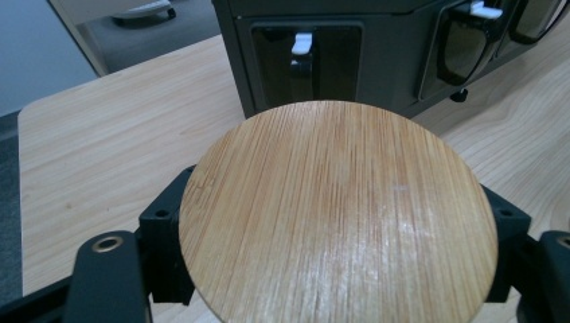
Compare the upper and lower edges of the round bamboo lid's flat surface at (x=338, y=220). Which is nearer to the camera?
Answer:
The lower edge.
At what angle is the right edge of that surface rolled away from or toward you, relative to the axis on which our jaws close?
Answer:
Toward me by 2 deg.
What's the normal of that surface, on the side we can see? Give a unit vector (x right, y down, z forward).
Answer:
[-0.04, -0.66, -0.75]
